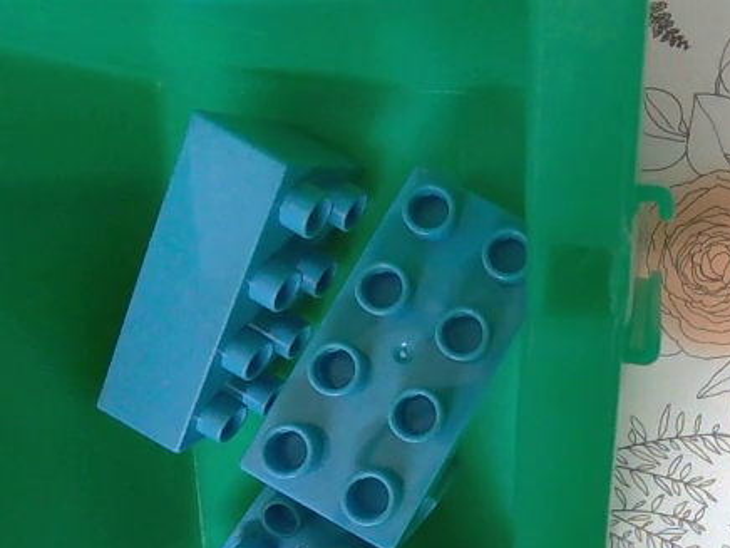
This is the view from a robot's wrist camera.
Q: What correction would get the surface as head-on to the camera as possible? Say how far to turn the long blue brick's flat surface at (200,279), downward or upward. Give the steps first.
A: Normal (right, down, forward): x=-0.33, y=0.12, z=-0.94
Result: Turn it up by 9 deg.
